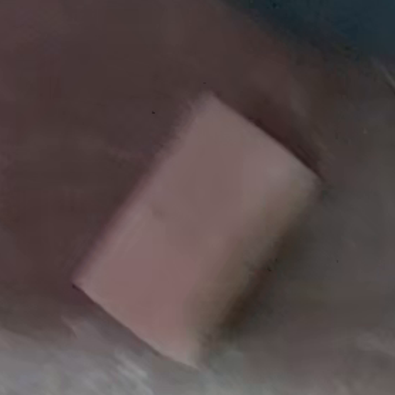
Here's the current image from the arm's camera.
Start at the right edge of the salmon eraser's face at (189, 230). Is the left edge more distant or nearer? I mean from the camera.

more distant

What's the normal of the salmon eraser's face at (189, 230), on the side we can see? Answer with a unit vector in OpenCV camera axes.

x=-0.60, y=-0.39, z=-0.70

